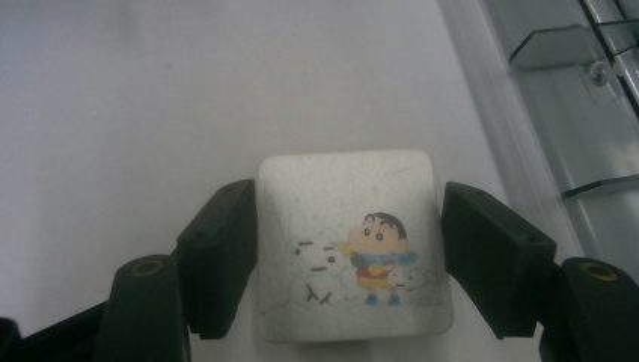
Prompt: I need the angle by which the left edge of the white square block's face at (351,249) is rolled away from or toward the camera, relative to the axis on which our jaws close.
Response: 0 degrees.

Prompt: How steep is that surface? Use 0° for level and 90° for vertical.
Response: 4 degrees.

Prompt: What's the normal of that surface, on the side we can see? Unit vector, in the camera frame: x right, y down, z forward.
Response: [0.00, -0.25, -0.97]

